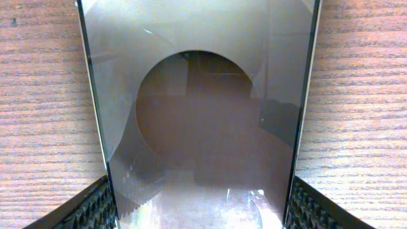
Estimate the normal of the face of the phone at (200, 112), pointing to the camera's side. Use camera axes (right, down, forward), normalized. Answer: x=0.00, y=0.32, z=-0.95
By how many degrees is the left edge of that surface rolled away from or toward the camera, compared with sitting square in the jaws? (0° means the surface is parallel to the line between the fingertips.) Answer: 0 degrees.
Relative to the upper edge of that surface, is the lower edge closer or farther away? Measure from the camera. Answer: Farther away.
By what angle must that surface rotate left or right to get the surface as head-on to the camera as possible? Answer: Turn it 1 degree right.
